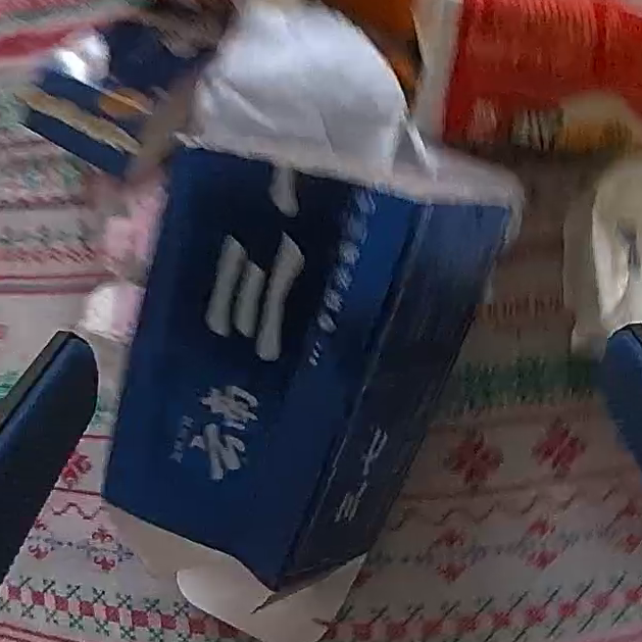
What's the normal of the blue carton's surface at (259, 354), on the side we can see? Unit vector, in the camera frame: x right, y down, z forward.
[-0.31, 0.18, -0.93]
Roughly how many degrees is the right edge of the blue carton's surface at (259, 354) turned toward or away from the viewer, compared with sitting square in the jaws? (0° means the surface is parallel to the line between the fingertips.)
16° toward
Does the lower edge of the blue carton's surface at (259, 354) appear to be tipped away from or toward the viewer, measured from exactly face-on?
away
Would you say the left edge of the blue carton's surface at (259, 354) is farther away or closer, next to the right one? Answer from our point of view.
farther away
